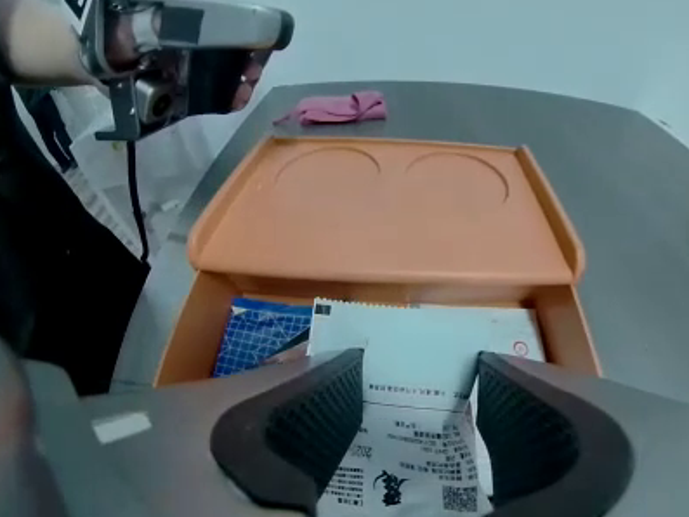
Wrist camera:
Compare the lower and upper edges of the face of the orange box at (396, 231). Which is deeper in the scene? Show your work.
Normal (right, down, forward): (-0.17, -0.57, -0.80)
Result: Upper.
